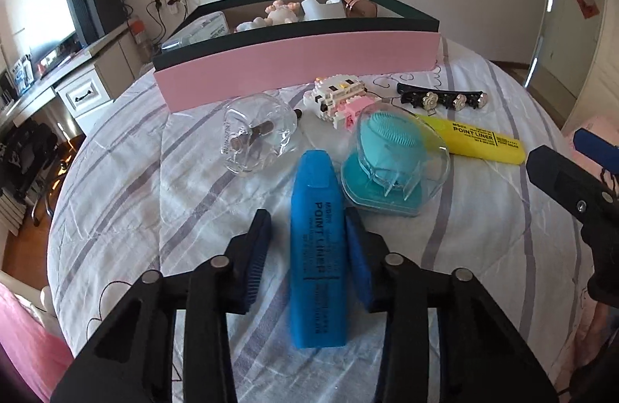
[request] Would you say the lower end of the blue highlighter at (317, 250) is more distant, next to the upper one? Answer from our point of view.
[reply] No
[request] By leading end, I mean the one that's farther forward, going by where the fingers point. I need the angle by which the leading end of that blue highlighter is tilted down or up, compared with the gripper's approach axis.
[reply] 40 deg up
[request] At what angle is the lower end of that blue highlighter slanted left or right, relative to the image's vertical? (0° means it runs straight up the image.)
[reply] 0 deg
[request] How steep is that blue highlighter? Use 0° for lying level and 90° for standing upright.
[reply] 8 deg
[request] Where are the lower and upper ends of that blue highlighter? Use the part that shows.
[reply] (317, 348) and (316, 150)
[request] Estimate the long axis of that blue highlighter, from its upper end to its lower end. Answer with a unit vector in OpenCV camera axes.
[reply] [0.00, 0.92, -0.39]
